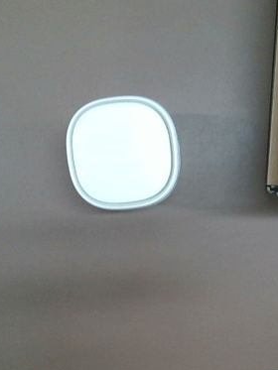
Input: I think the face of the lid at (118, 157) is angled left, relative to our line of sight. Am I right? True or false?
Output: True.
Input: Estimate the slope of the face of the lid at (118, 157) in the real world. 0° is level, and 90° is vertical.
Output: 1°.
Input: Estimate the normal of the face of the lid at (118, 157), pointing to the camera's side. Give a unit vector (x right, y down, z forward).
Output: x=-0.10, y=0.01, z=-0.99
